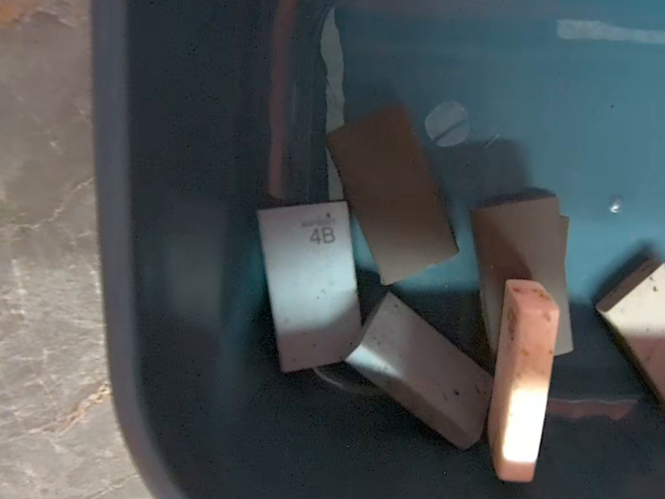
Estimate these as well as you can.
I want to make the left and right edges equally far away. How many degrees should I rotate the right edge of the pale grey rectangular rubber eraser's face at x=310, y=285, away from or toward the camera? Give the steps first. Normal (right, down, forward): [0.09, 0.11, -0.99]
Result: turn it toward the camera by 3 degrees
